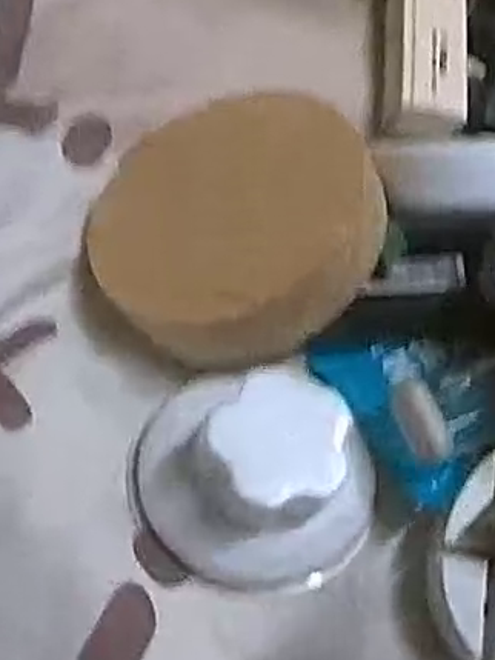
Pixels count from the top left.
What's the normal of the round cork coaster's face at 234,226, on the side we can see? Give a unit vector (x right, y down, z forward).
(-0.37, -0.51, -0.78)
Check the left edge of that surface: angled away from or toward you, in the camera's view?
away
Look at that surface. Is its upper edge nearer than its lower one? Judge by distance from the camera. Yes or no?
no
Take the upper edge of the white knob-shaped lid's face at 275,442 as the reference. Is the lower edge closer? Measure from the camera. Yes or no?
yes
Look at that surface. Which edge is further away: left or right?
right
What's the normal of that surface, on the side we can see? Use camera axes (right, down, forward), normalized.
(0.13, -0.33, -0.94)
